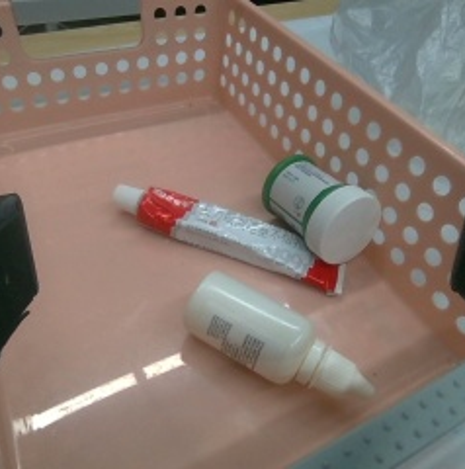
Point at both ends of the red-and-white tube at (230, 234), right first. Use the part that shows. (346, 277) and (114, 191)
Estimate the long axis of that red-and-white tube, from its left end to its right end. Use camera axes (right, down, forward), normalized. (0.93, 0.34, -0.11)
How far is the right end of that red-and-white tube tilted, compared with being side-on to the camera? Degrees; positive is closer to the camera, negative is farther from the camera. 7
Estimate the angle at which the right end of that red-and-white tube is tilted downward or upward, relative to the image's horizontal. 20 deg down.
